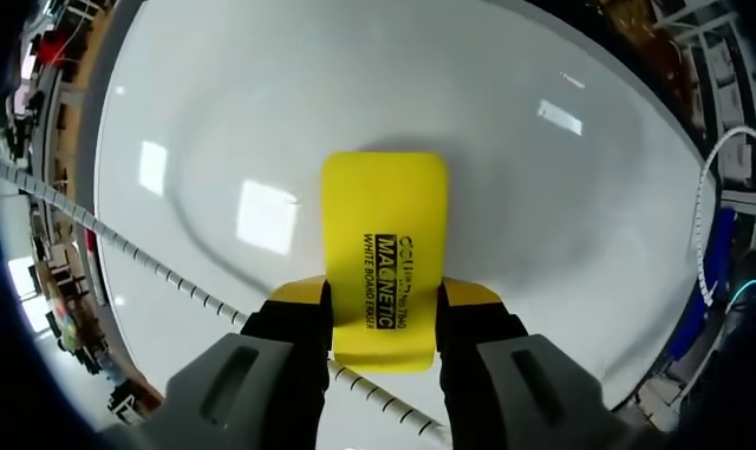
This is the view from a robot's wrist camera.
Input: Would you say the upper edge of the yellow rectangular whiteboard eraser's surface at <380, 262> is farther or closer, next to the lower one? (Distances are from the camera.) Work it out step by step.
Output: Normal (right, down, forward): x=-0.03, y=0.22, z=-0.98
Result: closer
